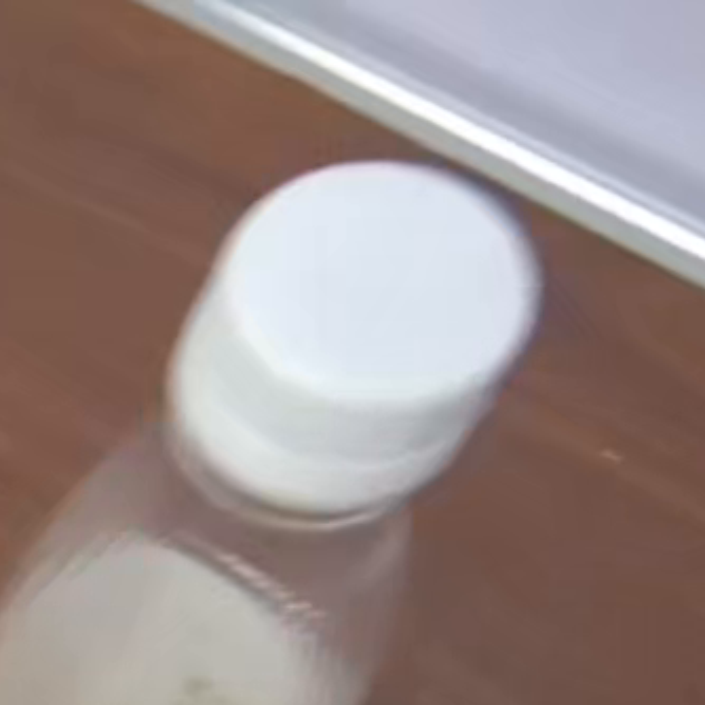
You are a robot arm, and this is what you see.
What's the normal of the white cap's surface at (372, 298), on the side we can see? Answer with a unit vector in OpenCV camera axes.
[0.18, -0.56, -0.81]
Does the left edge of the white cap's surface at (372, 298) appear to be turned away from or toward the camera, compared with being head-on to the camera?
toward
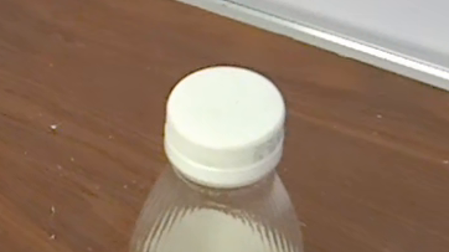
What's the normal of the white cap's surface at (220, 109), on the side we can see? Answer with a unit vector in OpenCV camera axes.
[0.02, -0.71, -0.70]
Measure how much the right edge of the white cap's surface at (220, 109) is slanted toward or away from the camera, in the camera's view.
1 degree away
